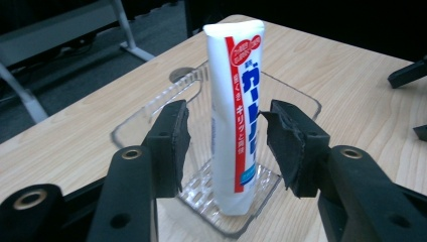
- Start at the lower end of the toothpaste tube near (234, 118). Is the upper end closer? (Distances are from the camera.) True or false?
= true
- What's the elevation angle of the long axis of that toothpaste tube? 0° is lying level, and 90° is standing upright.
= 75 deg
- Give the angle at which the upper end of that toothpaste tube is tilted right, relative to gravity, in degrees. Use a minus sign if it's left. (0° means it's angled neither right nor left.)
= 0
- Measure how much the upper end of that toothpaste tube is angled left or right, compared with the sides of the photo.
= 1 deg right
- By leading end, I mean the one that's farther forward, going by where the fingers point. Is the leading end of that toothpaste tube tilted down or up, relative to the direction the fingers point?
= down
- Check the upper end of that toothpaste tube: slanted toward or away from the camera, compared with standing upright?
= away from the camera
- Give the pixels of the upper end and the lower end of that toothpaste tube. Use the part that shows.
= (235, 21) and (232, 215)
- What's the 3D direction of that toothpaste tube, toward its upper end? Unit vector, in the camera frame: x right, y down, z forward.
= [-0.04, -0.85, -0.53]
